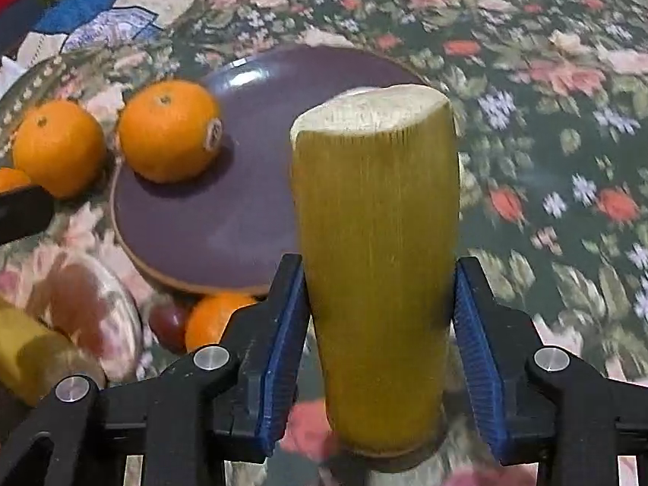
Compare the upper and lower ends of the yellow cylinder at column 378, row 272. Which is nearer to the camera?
The upper end
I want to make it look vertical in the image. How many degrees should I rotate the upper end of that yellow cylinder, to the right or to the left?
Turn it 3 degrees to the right
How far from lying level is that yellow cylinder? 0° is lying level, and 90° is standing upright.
65 degrees
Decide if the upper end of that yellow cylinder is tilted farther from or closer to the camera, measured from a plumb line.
Farther from the camera
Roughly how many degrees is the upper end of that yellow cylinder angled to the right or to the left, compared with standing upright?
3 degrees to the left
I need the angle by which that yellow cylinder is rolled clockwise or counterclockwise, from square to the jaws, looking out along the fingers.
3 degrees counterclockwise
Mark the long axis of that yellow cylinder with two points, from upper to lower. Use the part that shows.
column 370, row 86 and column 387, row 456
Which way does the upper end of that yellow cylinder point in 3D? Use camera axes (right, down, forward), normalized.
x=-0.08, y=-0.87, z=-0.48
